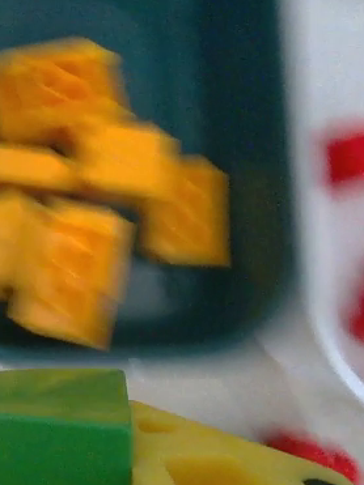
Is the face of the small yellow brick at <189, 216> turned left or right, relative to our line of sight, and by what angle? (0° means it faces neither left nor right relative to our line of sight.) 27 deg right
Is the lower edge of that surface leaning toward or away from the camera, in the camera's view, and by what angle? 11 deg toward
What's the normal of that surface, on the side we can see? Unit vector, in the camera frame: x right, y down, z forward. (0.43, -0.13, -0.89)
